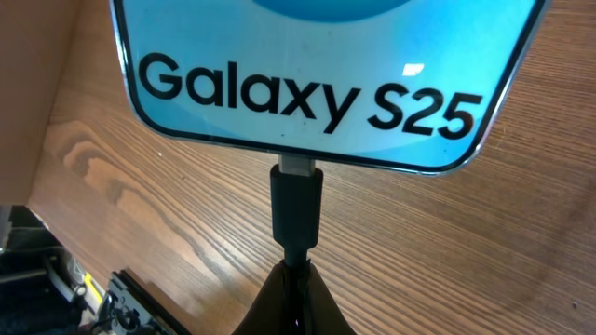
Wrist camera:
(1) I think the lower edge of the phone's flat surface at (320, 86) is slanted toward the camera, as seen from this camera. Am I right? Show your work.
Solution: Normal (right, down, forward): (-0.13, 0.42, -0.90)
Result: no
